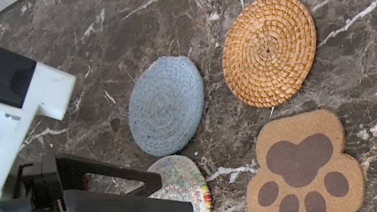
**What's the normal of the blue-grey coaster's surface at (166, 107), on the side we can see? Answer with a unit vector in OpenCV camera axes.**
(-0.71, -0.26, -0.66)

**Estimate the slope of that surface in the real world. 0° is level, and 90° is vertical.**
0 degrees

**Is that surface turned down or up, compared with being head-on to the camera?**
up

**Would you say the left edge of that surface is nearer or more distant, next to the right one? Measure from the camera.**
more distant

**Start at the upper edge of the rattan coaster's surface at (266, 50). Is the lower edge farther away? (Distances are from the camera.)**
no

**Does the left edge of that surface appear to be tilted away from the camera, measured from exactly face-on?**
yes

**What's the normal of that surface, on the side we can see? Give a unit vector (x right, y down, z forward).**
(-0.72, -0.26, -0.65)

